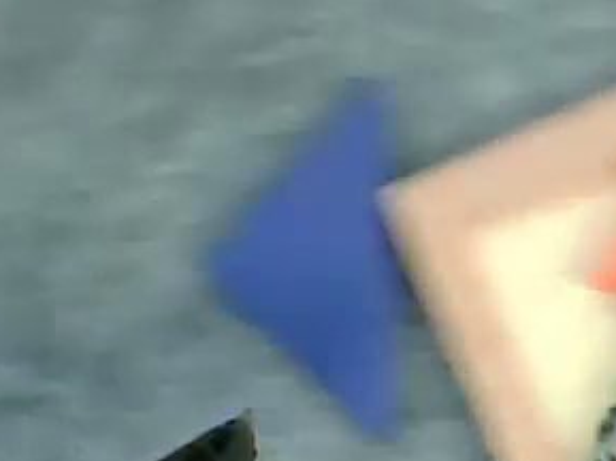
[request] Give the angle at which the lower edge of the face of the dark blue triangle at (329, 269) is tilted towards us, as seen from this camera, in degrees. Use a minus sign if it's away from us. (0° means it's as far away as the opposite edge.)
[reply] -5
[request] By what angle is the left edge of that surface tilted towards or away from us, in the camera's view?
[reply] 5° away from us
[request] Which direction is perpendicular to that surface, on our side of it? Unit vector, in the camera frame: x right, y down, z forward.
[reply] (-0.11, 0.04, -0.99)
